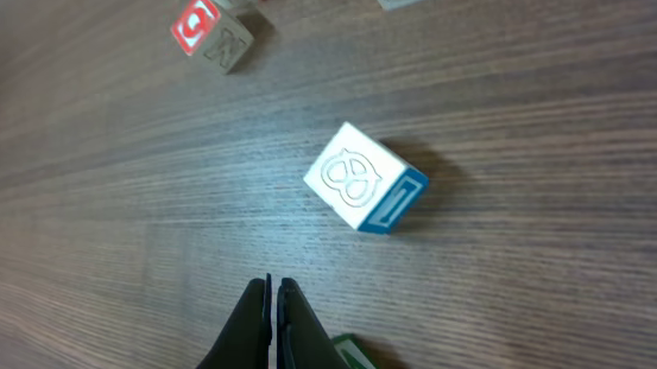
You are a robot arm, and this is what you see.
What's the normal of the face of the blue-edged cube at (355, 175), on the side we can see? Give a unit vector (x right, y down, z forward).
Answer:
(-0.46, -0.16, -0.88)
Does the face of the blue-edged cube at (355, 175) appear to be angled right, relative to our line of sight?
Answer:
No.
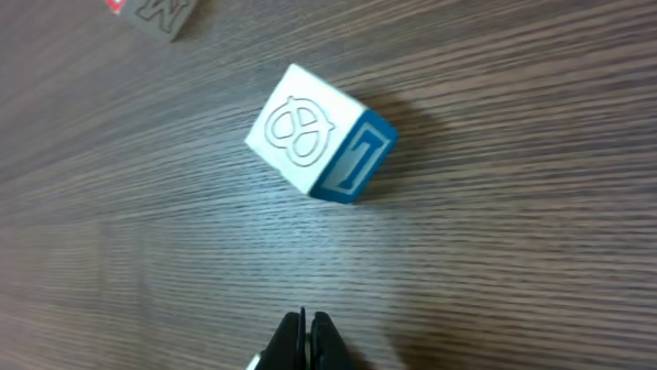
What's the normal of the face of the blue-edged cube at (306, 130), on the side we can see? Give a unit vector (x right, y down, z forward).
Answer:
(-0.46, -0.14, -0.88)
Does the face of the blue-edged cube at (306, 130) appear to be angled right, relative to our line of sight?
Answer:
No.
